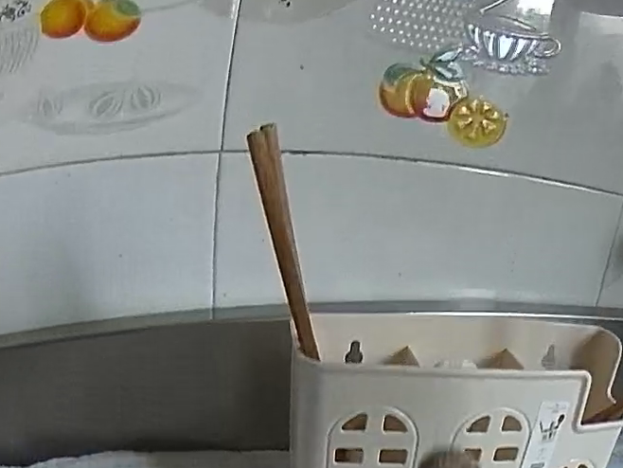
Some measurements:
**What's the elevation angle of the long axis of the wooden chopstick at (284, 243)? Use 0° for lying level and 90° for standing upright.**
74°.

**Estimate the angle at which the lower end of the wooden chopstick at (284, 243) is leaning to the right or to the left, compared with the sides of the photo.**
12° right.

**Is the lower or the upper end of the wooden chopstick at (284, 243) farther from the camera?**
Lower.

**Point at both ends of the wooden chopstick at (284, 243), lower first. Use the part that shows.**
(312, 362) and (260, 125)

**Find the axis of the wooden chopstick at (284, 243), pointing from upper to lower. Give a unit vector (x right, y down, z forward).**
[0.20, 0.94, 0.27]

